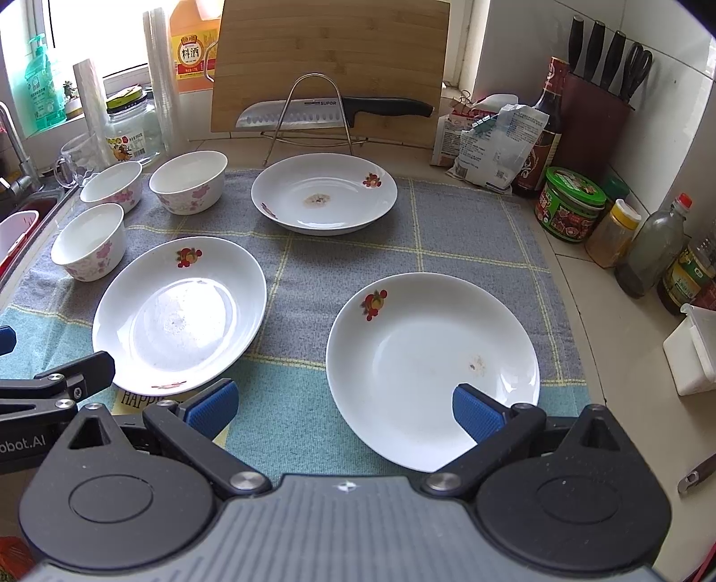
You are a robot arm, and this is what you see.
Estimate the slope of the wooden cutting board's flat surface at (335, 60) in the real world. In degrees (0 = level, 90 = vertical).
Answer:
67 degrees
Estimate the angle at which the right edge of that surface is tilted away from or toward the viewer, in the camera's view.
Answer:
toward by 6 degrees
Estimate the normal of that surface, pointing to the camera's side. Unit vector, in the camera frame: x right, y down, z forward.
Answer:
(-0.05, 0.45, -0.89)
